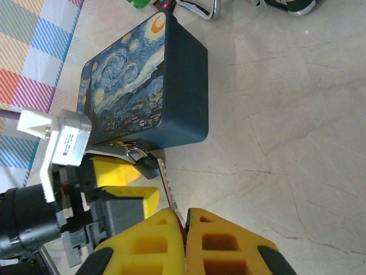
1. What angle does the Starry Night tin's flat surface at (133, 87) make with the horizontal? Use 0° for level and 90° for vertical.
1°
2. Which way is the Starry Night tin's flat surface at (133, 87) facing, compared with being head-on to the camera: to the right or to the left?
left
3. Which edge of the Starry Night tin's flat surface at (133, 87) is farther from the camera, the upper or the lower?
upper
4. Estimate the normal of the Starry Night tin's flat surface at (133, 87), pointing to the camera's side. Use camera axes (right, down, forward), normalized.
(-0.63, -0.20, -0.75)
